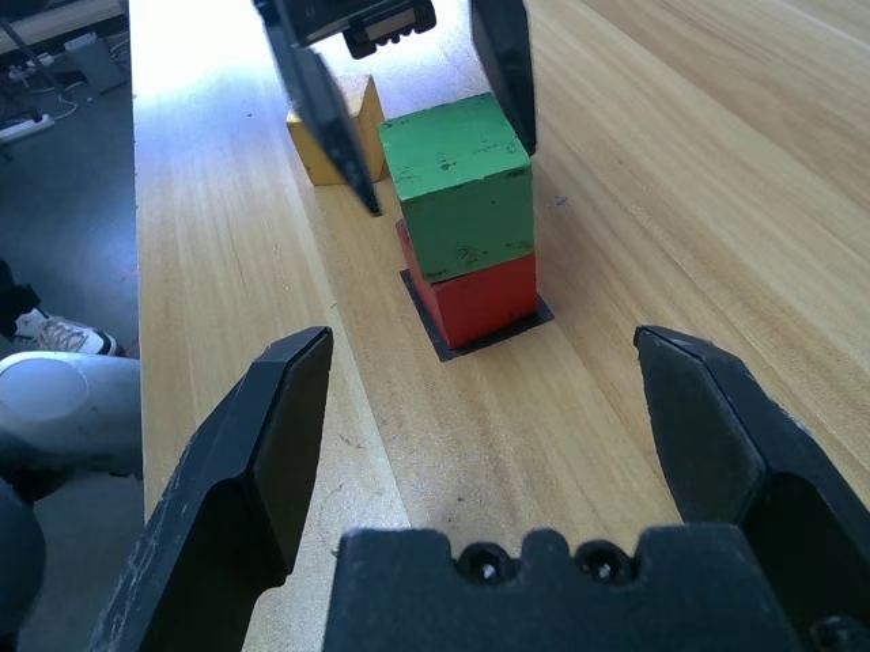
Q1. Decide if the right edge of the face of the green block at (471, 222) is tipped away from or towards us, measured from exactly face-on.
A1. away

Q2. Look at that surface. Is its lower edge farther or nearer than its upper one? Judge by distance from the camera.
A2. farther

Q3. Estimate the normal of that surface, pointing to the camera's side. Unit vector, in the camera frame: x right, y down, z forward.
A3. x=0.24, y=0.75, z=-0.62

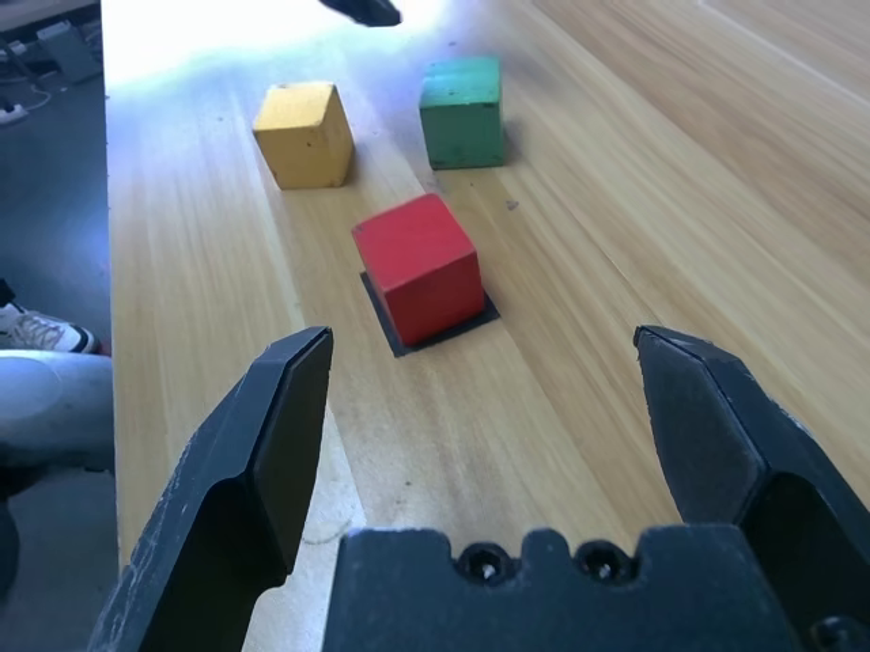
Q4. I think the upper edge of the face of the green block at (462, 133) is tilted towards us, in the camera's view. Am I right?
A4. yes

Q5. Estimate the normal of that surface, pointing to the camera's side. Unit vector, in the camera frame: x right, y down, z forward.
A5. x=-0.08, y=0.82, z=-0.57

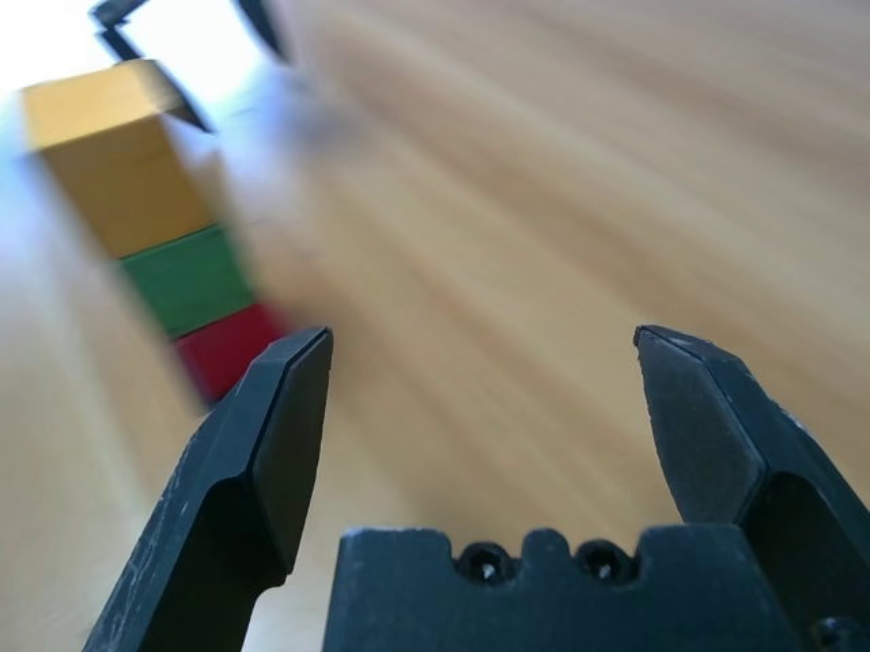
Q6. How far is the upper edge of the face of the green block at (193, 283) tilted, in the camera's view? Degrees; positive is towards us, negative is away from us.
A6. 37

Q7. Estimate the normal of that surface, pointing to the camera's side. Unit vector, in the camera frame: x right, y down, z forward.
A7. x=0.49, y=0.64, z=-0.59

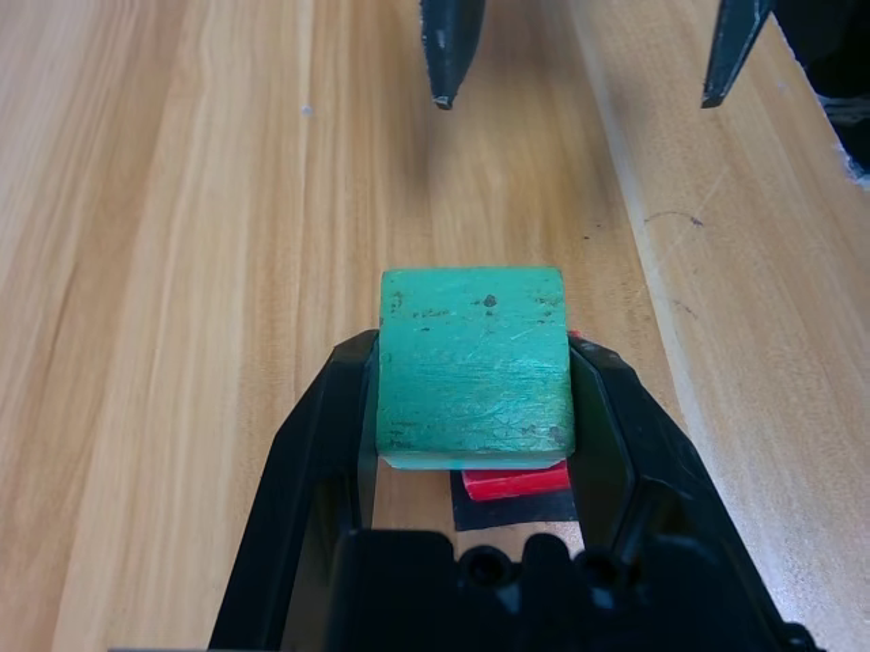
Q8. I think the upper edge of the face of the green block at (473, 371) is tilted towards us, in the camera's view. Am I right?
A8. no

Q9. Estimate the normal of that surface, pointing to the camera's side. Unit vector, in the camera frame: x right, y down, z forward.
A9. x=-0.05, y=-0.37, z=-0.93

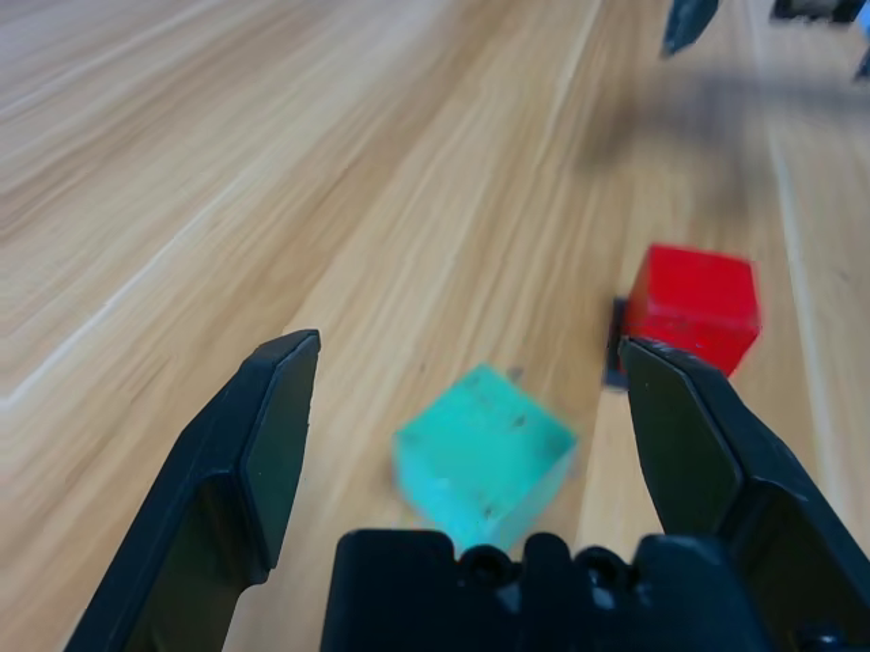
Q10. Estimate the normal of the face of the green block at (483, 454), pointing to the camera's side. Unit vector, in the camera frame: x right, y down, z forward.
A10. x=-0.03, y=-0.68, z=-0.74

